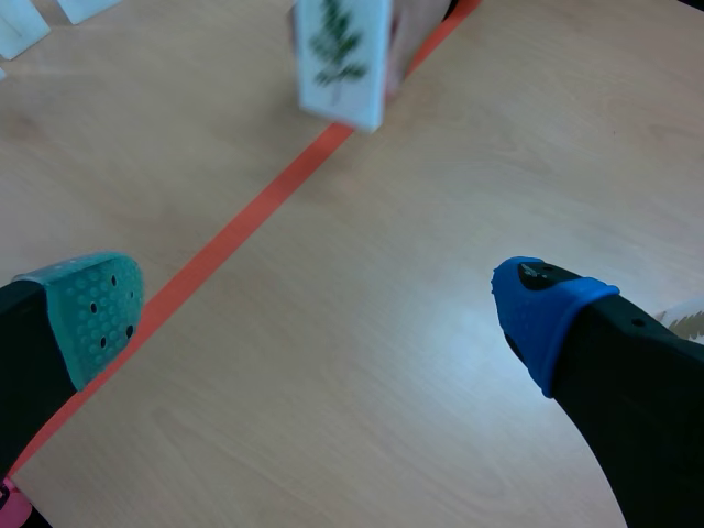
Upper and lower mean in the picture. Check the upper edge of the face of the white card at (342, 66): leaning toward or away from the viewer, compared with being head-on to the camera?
toward the viewer
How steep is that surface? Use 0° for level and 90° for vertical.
74 deg
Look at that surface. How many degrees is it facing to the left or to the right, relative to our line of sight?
to the left by 30 deg
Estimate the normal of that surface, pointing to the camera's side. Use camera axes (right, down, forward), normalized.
(-0.45, 0.66, -0.60)
